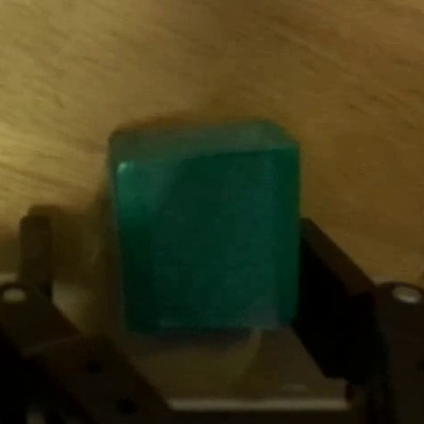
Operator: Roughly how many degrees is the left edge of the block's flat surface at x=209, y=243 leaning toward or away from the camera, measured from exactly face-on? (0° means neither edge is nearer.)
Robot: 8° toward the camera
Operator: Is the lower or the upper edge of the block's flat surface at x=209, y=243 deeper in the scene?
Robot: the lower edge
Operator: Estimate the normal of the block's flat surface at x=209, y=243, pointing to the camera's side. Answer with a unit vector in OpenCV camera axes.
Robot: [0.14, 0.26, -0.96]
